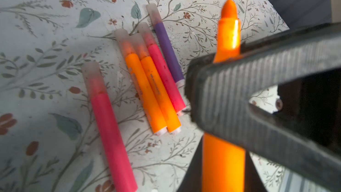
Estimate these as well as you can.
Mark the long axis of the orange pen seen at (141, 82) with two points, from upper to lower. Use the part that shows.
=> (119, 29) and (162, 134)
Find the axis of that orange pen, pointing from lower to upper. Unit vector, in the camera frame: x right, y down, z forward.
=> x=-0.44, y=-0.89, z=0.12
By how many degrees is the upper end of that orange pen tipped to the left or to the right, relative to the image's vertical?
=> 22 degrees left
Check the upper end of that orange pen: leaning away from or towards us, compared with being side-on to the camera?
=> Away
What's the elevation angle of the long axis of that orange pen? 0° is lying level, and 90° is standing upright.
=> 0 degrees
